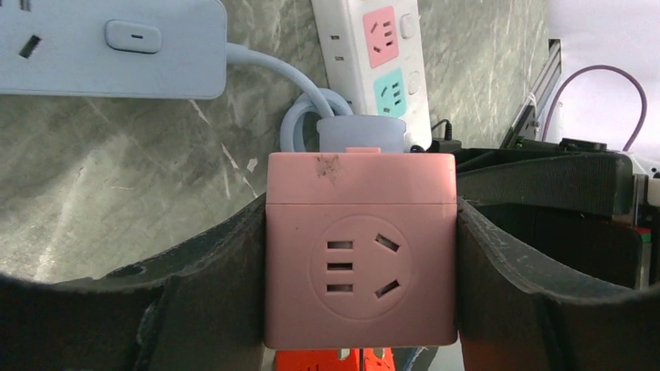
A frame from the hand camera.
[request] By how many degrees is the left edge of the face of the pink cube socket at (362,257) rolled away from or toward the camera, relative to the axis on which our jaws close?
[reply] Toward the camera by 3°.
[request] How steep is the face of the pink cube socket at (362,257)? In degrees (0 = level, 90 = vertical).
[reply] 53°.
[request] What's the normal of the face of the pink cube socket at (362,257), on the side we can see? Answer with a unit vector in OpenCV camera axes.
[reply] x=-0.09, y=0.03, z=-1.00
